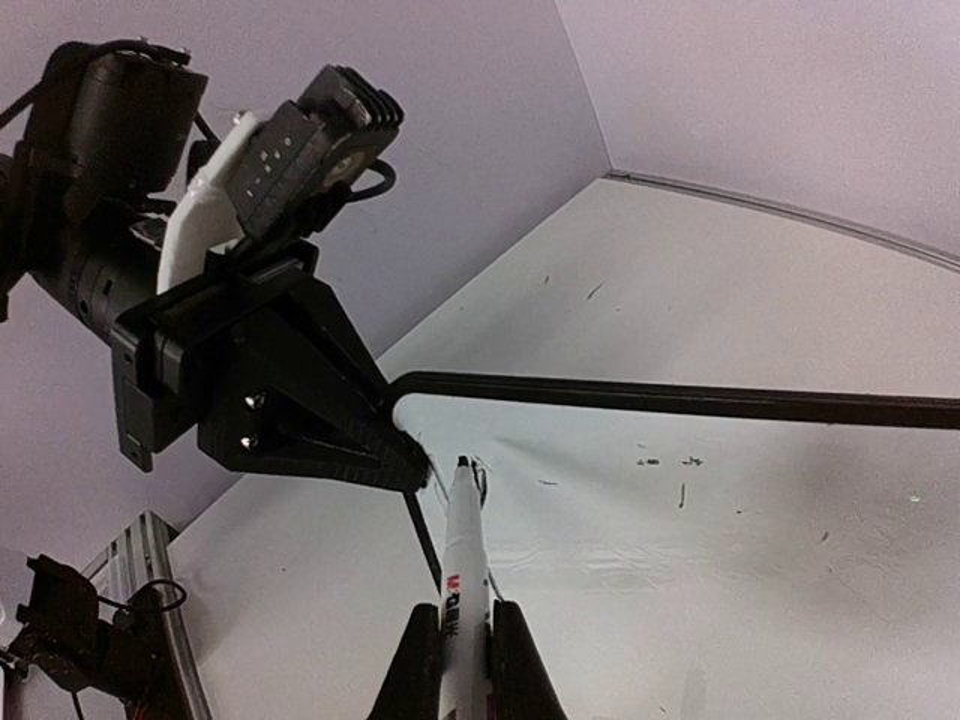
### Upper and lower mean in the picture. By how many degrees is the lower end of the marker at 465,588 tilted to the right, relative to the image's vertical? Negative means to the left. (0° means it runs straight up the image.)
0

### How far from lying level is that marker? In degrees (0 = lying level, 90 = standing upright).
20 degrees

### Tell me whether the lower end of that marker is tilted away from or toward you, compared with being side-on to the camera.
Toward

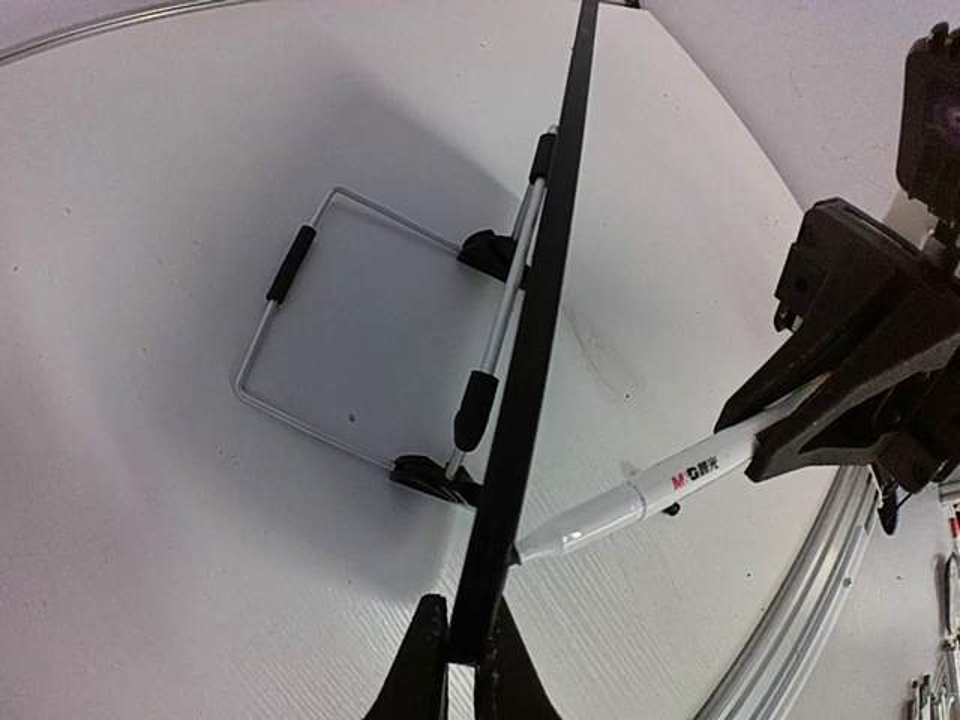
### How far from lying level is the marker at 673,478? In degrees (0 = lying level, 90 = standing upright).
16 degrees

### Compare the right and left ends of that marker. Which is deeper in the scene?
Right

